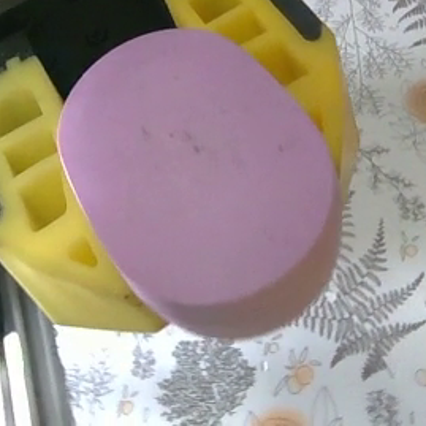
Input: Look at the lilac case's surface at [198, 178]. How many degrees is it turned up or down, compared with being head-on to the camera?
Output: 25 degrees up
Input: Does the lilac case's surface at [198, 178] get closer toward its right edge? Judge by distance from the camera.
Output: yep
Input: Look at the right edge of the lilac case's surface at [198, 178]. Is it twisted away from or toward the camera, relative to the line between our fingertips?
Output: toward the camera
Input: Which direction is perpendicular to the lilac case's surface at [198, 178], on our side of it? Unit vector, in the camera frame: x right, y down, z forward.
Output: [-0.21, -0.36, -0.91]
